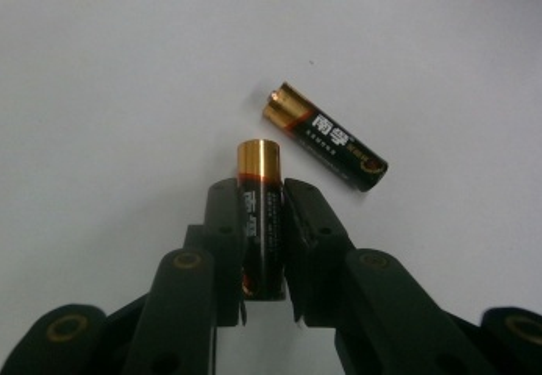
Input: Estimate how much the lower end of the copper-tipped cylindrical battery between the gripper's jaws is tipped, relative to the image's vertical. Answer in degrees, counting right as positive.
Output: 2
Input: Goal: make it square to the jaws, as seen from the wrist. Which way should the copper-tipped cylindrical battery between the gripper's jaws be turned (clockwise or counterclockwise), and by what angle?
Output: turn it clockwise by 2 degrees
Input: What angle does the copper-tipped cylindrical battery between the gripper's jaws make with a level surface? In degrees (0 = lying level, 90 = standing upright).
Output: 3 degrees
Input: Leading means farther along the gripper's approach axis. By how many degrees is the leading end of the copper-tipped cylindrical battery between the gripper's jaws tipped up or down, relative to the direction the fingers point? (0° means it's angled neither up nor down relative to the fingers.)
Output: up by 59 degrees
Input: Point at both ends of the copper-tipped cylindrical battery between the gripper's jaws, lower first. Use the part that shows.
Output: 265,299 and 258,139
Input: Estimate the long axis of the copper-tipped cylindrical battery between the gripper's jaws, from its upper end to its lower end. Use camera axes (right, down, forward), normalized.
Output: [0.05, 0.98, -0.21]
